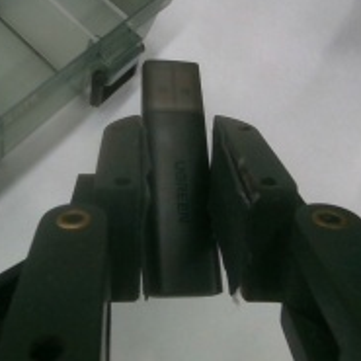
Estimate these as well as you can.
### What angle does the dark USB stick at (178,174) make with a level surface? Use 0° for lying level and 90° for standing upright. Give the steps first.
Ends: lower (183,295); upper (173,60)
Axis, upper to lower (right, down, forward): x=0.03, y=0.92, z=-0.39
Up: x=0.35, y=-0.27, z=-0.90
Result: 7 degrees

